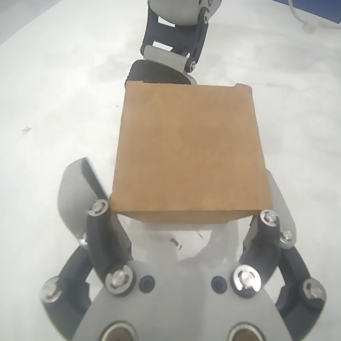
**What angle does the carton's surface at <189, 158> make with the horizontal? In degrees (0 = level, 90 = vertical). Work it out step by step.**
Normal (right, down, forward): x=-0.05, y=-0.29, z=-0.96
Up: x=-0.03, y=-0.37, z=-0.93
Result: 5 degrees.

